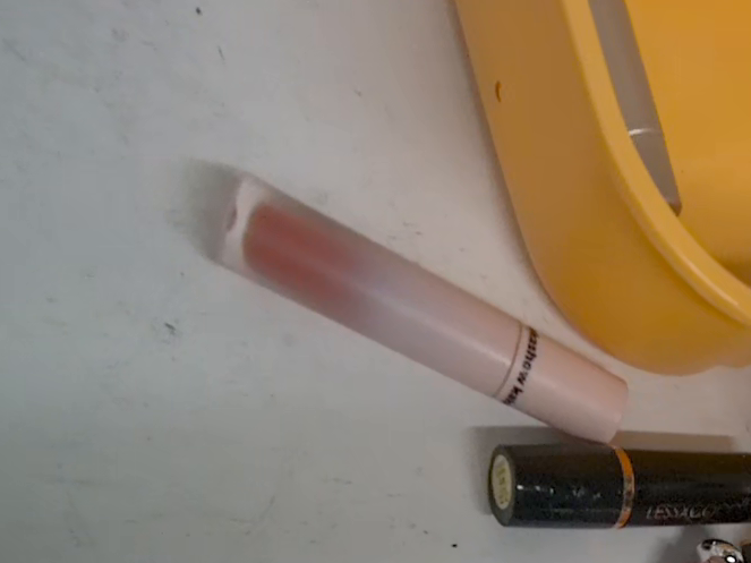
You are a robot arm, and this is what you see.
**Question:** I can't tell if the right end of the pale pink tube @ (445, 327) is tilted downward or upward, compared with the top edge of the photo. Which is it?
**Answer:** downward

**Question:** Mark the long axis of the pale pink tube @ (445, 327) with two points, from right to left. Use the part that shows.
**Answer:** (621, 420) and (228, 212)

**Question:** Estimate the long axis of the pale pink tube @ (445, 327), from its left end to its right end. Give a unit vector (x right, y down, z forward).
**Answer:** (0.92, 0.40, 0.00)

